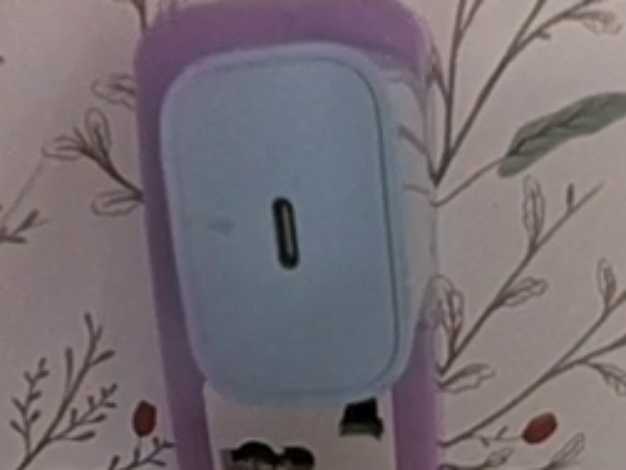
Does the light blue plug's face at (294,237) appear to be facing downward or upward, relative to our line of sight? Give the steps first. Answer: Normal (right, down, forward): (-0.14, 0.19, -0.97)
Result: Down.
